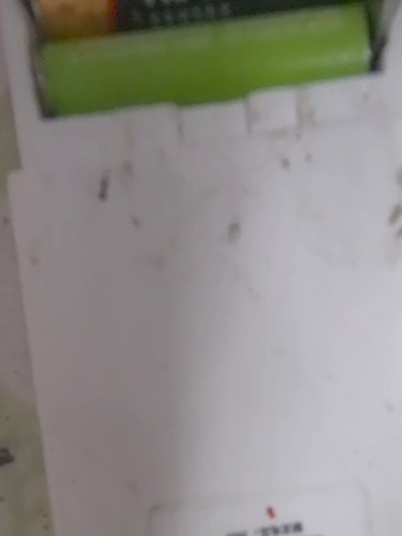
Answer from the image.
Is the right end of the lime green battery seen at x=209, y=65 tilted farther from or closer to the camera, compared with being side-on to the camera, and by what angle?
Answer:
4 degrees closer to the camera
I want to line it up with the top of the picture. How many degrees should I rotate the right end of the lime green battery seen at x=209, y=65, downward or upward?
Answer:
Turn it 5 degrees downward
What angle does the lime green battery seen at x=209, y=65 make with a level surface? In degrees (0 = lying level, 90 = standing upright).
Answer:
9 degrees
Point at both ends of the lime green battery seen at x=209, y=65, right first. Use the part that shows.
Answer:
x=370, y=50 and x=41, y=79
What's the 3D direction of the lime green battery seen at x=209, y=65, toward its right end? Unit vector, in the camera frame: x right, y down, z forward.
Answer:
(0.99, -0.11, -0.12)
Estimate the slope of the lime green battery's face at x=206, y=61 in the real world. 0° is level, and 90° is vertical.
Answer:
9 degrees
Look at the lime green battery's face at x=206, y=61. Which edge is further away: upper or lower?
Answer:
The upper edge
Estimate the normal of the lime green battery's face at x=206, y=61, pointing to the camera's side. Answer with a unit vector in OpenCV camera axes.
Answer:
(-0.14, -0.26, -0.96)
